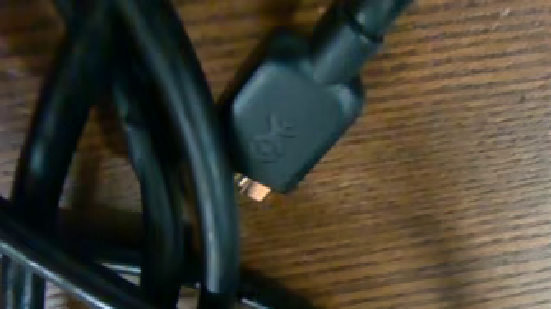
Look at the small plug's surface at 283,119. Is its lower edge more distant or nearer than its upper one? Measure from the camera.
More distant
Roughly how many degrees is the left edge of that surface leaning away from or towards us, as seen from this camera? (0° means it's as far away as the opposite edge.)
9° away from us
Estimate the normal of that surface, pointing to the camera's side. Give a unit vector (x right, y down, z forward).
[-0.15, 0.52, -0.84]
